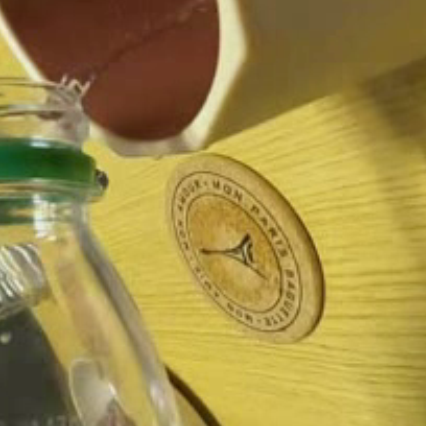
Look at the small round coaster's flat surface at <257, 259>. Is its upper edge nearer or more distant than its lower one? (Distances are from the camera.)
Nearer

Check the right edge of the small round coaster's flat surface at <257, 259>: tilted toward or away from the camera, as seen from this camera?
Toward the camera

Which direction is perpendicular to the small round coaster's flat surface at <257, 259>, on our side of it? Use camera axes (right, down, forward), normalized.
[-0.75, 0.38, -0.54]

